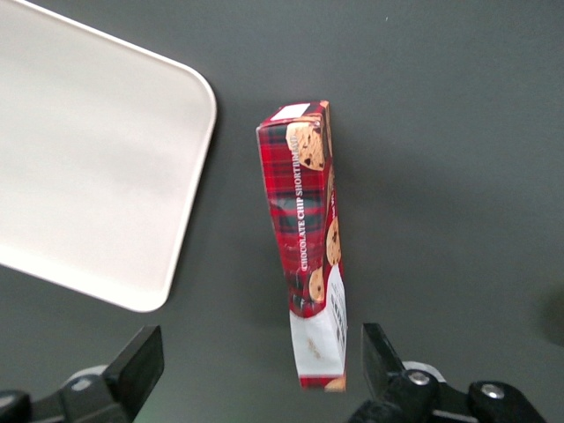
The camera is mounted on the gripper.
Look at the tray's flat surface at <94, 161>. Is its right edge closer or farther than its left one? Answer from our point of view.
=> closer
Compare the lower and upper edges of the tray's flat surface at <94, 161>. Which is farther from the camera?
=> the lower edge
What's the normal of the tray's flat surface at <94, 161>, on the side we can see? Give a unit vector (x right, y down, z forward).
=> [-0.10, 0.39, -0.92]
